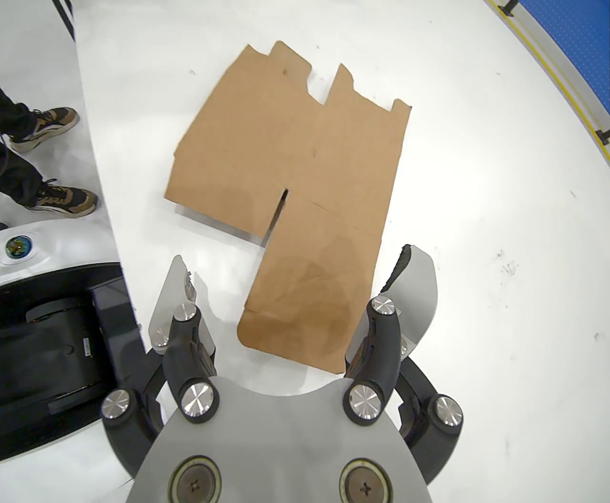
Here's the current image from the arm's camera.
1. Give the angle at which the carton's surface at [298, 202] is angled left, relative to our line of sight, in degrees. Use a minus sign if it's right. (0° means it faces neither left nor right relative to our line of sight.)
-17
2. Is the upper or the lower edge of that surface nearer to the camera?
The lower edge.
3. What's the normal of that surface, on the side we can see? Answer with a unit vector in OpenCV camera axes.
[0.30, -0.18, -0.94]
